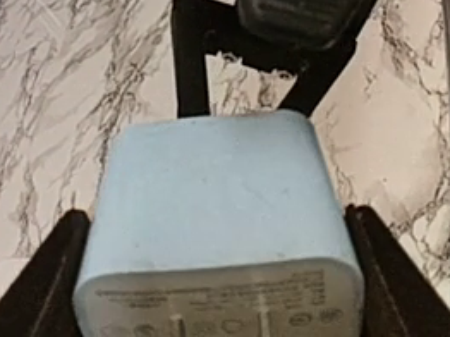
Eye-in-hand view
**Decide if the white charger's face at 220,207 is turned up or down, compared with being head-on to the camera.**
up

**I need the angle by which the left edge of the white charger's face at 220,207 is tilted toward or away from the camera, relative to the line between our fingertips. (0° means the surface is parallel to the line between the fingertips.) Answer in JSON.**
{"direction": "away", "degrees": 4}

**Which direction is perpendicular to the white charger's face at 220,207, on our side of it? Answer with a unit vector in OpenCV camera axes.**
(-0.08, -0.80, -0.59)

